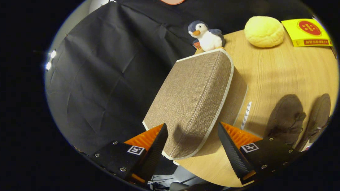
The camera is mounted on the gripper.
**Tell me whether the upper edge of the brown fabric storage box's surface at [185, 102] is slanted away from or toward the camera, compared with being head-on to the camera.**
away

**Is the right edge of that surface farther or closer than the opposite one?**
closer

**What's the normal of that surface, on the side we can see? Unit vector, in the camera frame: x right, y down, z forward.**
x=-0.80, y=-0.40, z=-0.46

